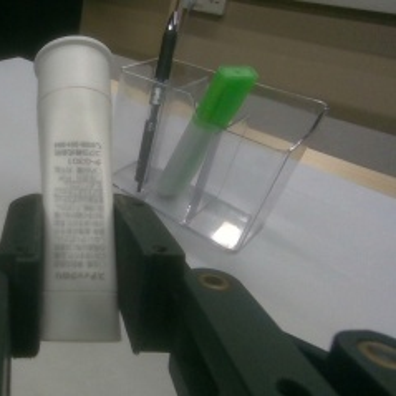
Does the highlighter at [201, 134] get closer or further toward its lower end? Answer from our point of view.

further

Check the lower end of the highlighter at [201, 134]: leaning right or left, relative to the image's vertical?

left

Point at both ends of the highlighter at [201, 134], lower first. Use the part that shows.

[163, 196] and [243, 64]

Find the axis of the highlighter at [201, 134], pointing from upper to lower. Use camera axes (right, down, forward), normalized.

(-0.46, 0.70, 0.55)

